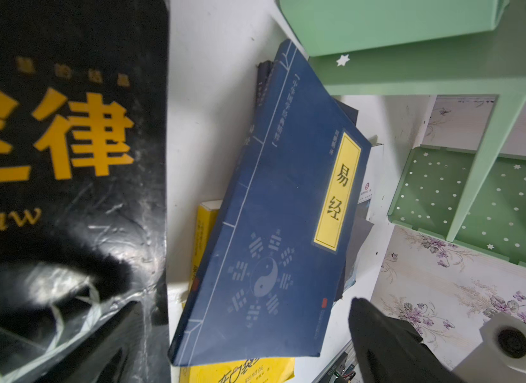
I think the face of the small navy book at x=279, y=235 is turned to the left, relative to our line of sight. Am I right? No.
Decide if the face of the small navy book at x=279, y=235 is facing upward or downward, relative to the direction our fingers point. Upward.
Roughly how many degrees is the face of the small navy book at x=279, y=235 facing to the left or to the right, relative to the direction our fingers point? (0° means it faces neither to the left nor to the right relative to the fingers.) 38° to the right.
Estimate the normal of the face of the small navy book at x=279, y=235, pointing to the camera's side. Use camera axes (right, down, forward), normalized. [0.65, 0.09, -0.76]
